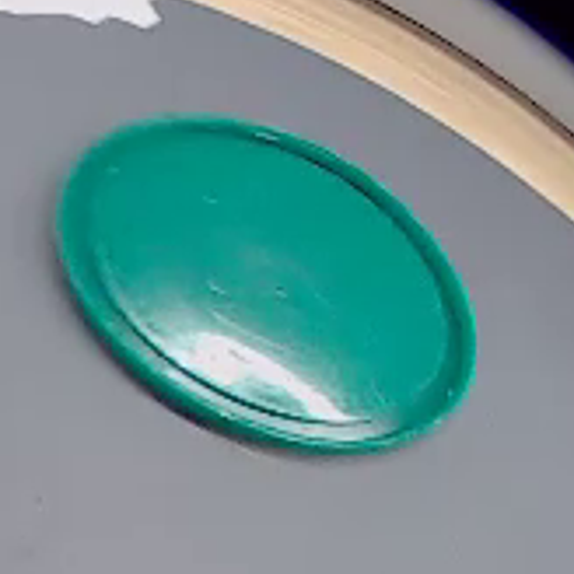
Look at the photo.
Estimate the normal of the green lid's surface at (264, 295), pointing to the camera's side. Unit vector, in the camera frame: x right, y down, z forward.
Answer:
(0.28, -0.54, -0.80)
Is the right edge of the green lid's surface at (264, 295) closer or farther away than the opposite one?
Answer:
farther away
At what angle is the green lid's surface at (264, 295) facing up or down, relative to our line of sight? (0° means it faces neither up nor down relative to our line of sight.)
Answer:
33° up
